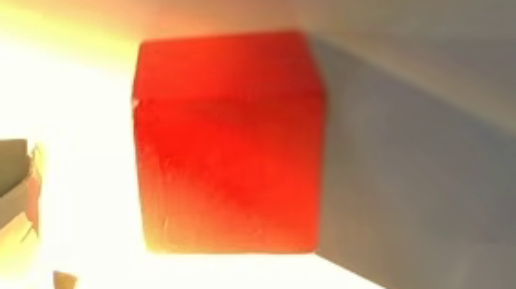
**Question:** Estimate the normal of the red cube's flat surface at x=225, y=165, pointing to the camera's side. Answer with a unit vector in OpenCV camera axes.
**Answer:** x=0.09, y=0.41, z=-0.91

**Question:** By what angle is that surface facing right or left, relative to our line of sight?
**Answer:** 3° right

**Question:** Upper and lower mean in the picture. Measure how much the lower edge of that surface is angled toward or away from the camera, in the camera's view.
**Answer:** 26° away

